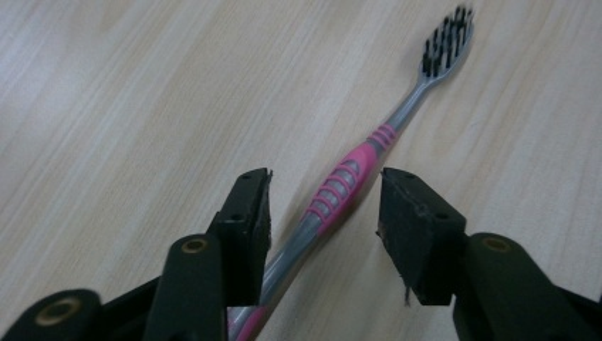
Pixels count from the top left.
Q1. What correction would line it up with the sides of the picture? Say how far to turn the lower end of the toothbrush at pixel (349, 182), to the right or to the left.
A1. Turn it right by 37°

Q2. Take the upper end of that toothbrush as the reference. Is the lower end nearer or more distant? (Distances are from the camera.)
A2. Nearer

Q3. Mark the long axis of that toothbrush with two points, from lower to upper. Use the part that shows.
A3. (230, 340) and (477, 12)

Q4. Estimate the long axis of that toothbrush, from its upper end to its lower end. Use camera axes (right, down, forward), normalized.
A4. [-0.61, 0.79, -0.11]

